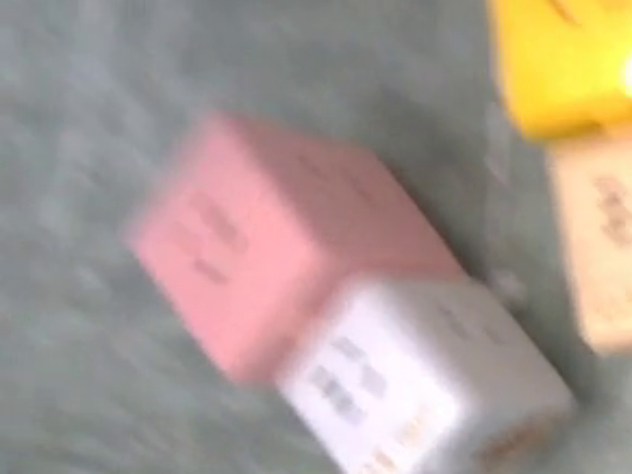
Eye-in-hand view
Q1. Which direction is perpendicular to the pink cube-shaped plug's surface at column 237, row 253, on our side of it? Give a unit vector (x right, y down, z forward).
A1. [-0.76, -0.07, -0.64]

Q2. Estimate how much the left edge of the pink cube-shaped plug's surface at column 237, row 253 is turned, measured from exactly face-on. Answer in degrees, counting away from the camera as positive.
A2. 53

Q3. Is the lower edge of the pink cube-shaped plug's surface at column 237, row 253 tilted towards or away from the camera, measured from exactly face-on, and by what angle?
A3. Towards by 5 deg.

